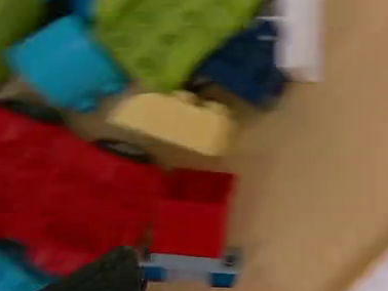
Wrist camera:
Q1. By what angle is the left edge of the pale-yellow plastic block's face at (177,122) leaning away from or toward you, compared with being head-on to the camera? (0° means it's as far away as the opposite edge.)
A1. 16° away.

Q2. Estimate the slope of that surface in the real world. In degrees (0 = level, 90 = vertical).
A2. 1°.

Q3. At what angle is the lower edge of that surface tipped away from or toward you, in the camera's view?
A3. 3° toward.

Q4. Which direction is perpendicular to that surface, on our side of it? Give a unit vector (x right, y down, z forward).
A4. [-0.24, 0.00, -0.97]

